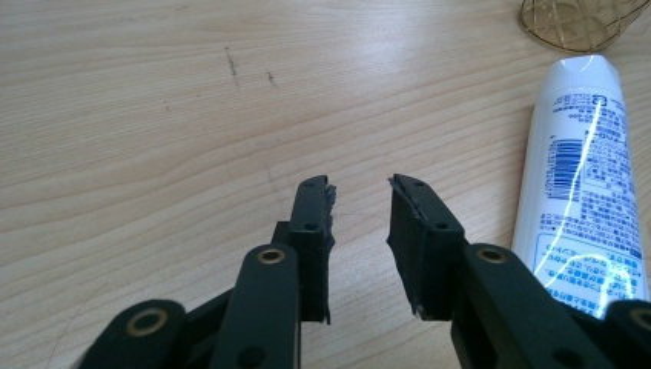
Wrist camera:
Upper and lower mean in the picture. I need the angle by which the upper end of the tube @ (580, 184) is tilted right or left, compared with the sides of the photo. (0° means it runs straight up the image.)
0°.
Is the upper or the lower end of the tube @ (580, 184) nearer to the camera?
The lower end.
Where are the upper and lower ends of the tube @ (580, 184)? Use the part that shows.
(580, 56) and (580, 313)
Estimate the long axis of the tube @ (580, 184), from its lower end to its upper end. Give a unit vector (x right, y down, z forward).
(0.28, -0.89, 0.37)
